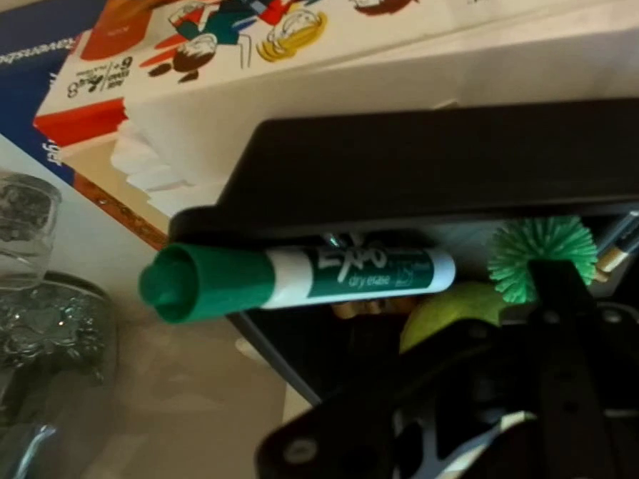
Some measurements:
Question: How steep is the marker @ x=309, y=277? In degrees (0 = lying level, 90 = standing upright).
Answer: 26°.

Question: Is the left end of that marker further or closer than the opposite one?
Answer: Closer.

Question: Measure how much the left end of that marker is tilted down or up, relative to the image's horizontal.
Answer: Down by 3°.

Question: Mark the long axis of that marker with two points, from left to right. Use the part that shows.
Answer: x=137, y=287 and x=455, y=269

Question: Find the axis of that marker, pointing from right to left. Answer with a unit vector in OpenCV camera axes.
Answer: x=-0.70, y=-0.02, z=-0.72

